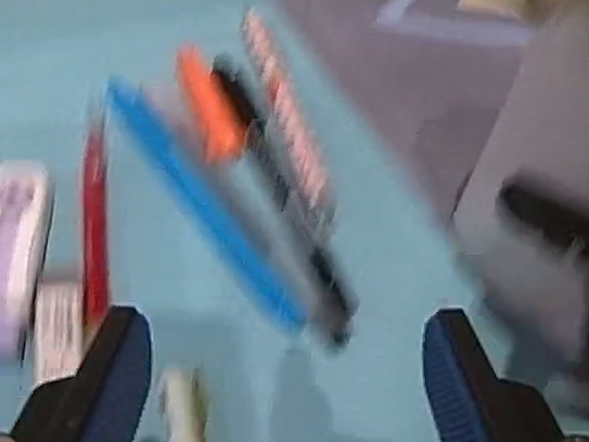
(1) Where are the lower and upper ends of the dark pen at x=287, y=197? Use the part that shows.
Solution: x=355, y=334 and x=219, y=58
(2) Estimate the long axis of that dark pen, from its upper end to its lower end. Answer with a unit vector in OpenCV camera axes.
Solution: [0.39, 0.79, -0.48]
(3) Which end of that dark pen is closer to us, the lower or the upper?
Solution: lower
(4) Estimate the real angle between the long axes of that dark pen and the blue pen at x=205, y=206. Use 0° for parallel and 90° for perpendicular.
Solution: 13 degrees
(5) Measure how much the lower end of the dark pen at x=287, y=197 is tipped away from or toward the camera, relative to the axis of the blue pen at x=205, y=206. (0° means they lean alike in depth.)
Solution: 4 degrees toward
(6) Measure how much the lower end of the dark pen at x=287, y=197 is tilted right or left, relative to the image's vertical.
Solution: 26 degrees right
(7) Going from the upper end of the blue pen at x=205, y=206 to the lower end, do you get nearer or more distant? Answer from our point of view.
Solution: nearer
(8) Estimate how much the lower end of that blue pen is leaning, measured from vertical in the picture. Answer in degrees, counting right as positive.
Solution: 37
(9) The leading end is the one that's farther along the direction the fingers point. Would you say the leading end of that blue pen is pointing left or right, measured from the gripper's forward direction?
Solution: left
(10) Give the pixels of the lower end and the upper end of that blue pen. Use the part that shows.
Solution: x=300, y=329 and x=112, y=81
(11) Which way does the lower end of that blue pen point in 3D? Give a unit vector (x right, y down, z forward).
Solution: [0.59, 0.69, -0.42]
